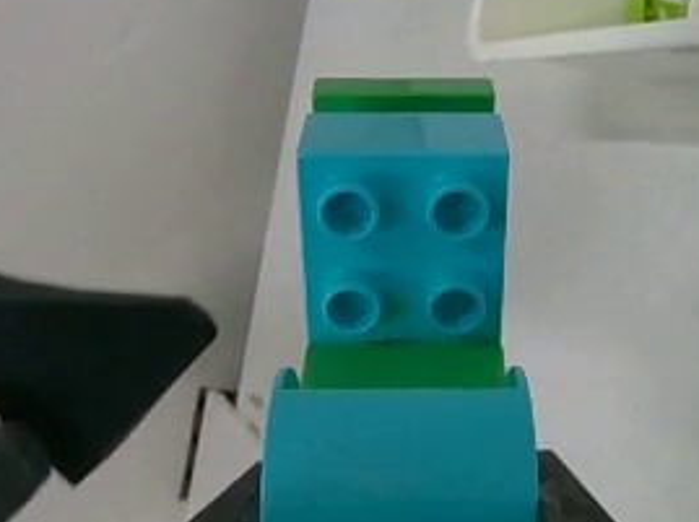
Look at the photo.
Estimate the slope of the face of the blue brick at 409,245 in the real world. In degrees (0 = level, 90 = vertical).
70°
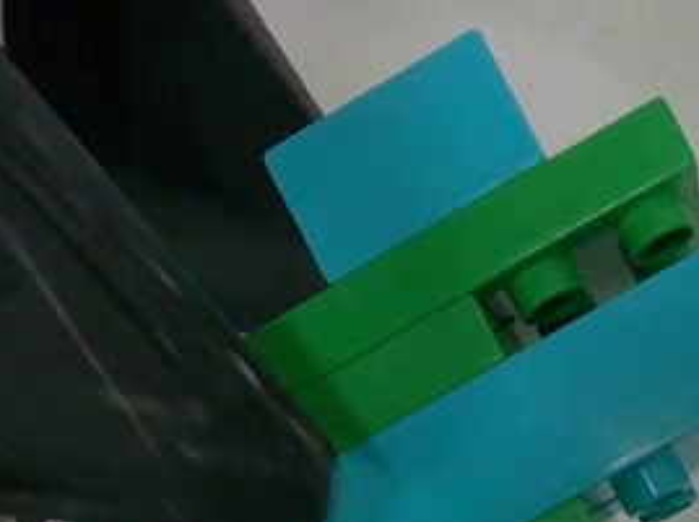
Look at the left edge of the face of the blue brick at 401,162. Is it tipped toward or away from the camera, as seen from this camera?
Away from the camera
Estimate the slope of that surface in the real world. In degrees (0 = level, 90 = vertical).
19°
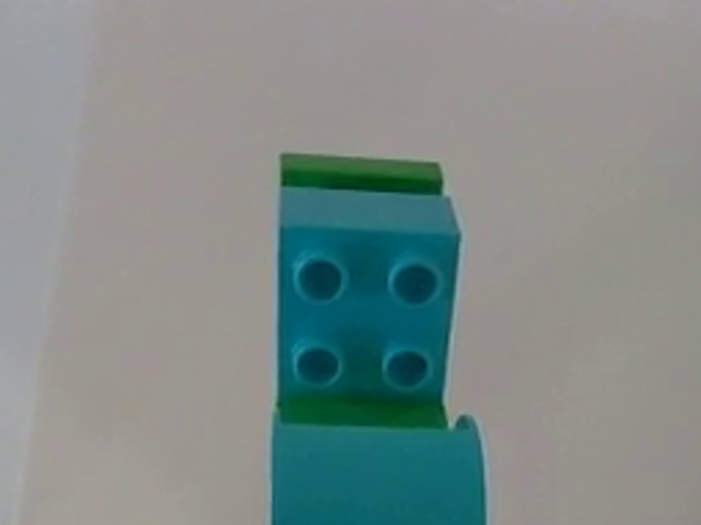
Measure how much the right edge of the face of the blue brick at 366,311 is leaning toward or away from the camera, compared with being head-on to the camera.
2° away from the camera
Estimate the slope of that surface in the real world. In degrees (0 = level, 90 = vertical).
81°
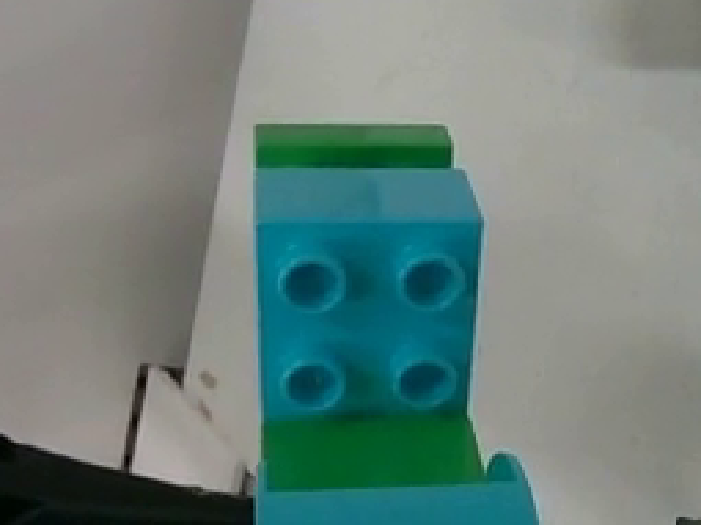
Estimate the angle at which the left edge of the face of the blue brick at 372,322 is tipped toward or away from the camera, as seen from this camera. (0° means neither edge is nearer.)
3° toward the camera
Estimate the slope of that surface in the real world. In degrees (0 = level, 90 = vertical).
71°
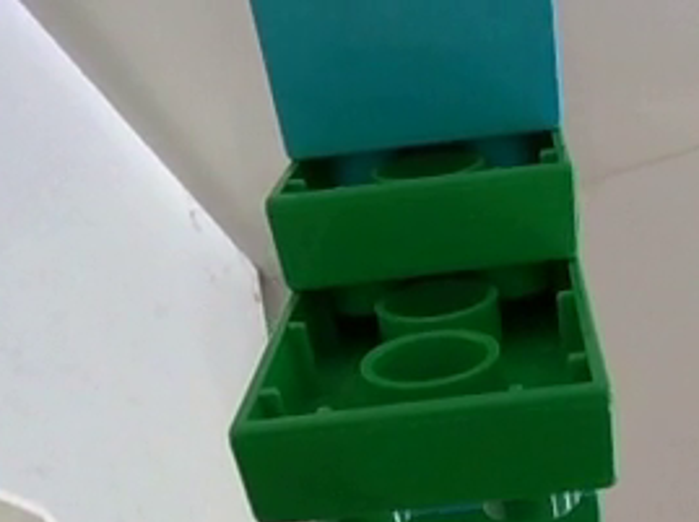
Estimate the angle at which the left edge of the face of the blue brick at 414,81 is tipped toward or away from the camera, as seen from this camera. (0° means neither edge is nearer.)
2° away from the camera
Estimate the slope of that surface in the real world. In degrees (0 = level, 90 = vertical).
89°
